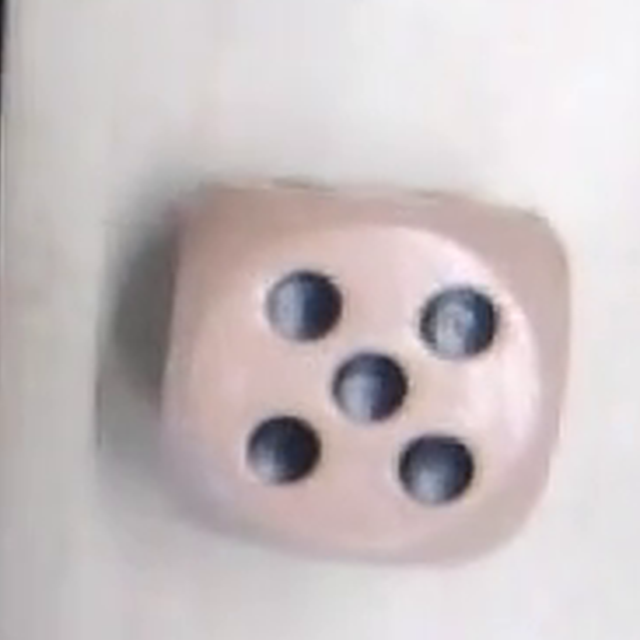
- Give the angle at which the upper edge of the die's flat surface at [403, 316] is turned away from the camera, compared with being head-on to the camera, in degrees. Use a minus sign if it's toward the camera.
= -4
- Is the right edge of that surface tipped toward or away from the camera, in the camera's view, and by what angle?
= 8 deg away from the camera
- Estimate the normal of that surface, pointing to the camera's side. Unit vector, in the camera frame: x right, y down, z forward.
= x=0.09, y=0.08, z=-0.99
